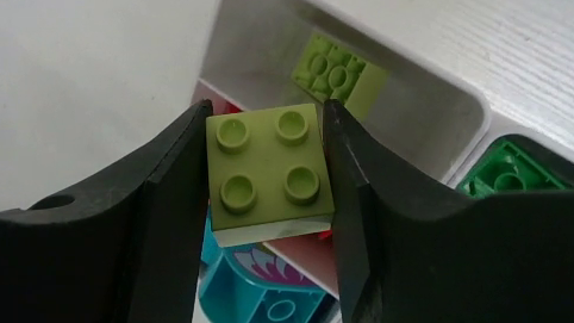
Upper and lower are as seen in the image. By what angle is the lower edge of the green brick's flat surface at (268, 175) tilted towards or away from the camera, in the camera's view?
towards the camera by 19 degrees

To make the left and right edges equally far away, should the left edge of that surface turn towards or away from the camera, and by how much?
turn it towards the camera by 3 degrees

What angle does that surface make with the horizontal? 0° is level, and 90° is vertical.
36 degrees

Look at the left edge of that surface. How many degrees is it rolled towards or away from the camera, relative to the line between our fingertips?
0 degrees

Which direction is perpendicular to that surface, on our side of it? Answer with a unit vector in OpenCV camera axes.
[-0.01, -0.35, -0.94]

